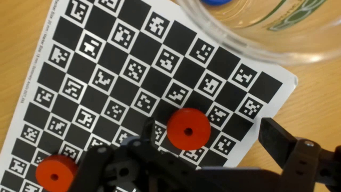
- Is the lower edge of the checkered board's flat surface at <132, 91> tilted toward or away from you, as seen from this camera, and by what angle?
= away by 14 deg
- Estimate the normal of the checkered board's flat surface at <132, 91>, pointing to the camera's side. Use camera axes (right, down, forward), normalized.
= x=-0.05, y=0.25, z=-0.97
